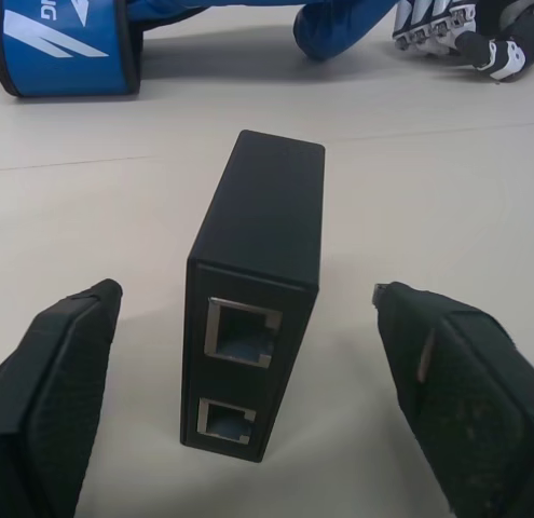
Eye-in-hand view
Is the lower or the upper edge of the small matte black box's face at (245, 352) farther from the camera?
Lower.
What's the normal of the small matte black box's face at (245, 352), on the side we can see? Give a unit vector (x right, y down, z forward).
(-0.09, 0.51, -0.85)
